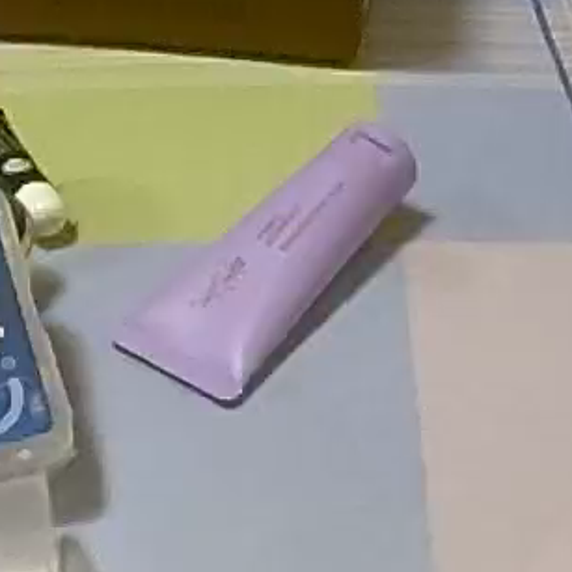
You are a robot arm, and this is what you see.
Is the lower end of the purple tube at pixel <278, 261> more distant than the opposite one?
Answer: no
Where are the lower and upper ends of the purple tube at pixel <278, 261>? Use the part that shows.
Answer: <155, 385> and <400, 139>
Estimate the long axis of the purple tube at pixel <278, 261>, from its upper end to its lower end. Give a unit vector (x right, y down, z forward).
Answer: (-0.62, 0.64, -0.46)
